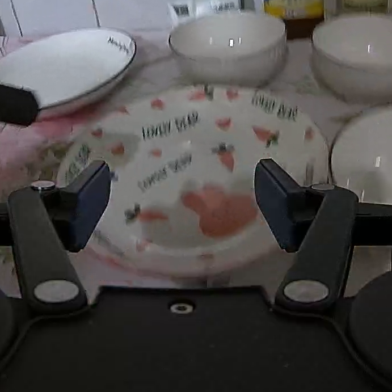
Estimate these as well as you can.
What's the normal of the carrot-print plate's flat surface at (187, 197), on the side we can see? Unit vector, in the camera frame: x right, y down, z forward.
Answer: [-0.16, -0.68, -0.72]
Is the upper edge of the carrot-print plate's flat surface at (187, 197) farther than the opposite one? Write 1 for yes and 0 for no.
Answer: 1
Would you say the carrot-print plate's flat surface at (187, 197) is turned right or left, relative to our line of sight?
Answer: Left.
